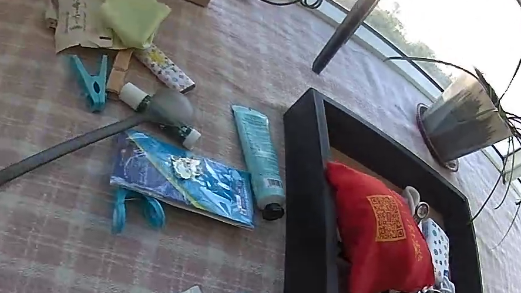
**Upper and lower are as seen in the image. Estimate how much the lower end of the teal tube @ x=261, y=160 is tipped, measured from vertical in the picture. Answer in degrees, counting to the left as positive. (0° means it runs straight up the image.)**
-13

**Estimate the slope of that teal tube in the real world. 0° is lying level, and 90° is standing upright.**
9°

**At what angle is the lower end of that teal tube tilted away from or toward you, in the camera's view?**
40° toward

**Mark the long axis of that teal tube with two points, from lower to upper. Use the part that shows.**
x=273, y=220 and x=246, y=101

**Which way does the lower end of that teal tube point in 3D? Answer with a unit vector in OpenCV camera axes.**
(0.17, 0.74, -0.65)

